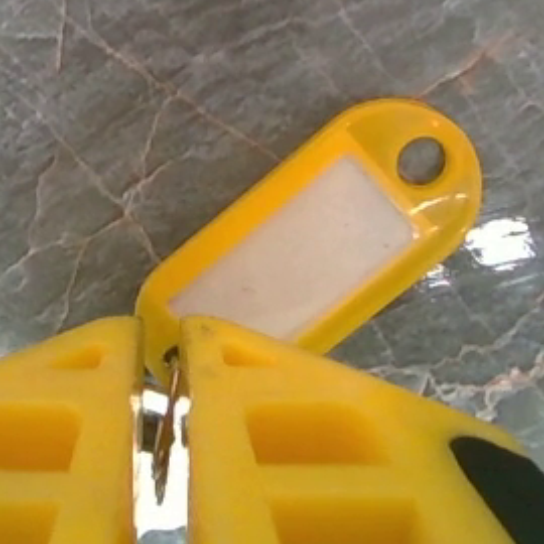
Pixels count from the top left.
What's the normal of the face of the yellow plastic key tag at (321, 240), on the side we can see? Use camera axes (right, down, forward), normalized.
x=0.09, y=0.39, z=-0.91
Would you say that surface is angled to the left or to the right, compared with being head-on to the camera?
To the right.
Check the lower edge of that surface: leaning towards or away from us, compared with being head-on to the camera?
Away from us.
